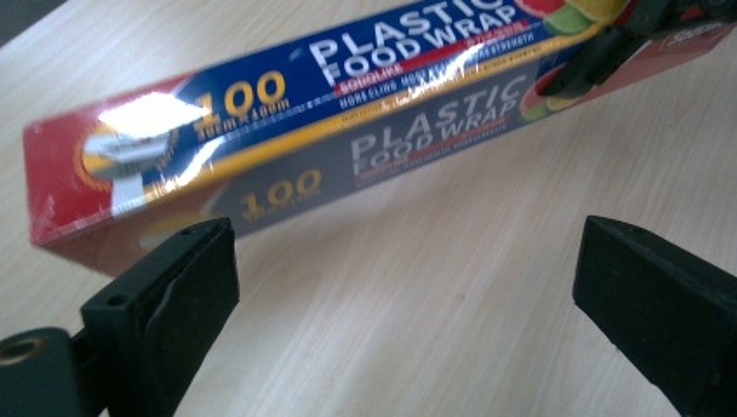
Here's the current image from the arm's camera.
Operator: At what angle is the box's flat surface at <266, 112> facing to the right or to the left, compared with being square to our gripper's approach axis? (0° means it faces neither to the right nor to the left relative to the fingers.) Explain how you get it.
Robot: Normal (right, down, forward): x=0.02, y=-0.29, z=-0.96
Fingers: x=0.00, y=-0.30, z=0.95
Result: 1° right
